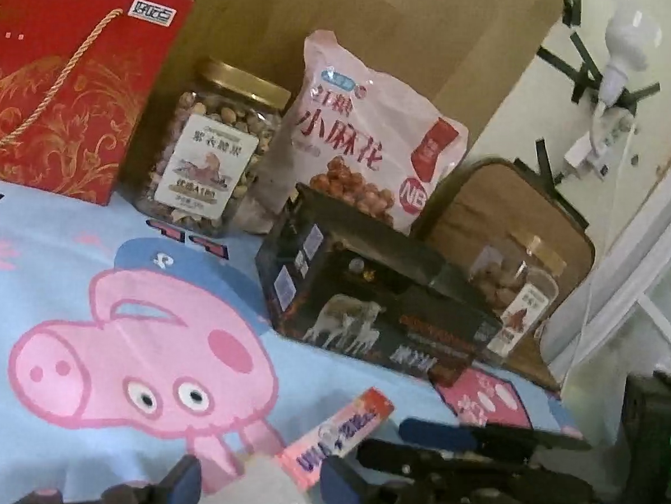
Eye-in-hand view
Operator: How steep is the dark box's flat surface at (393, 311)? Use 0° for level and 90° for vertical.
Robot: 87°.
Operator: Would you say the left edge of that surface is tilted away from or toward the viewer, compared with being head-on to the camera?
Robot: Toward.
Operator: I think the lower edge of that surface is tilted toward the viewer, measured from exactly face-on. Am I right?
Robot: No.
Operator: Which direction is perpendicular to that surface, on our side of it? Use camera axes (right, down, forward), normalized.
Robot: x=0.29, y=0.44, z=-0.85
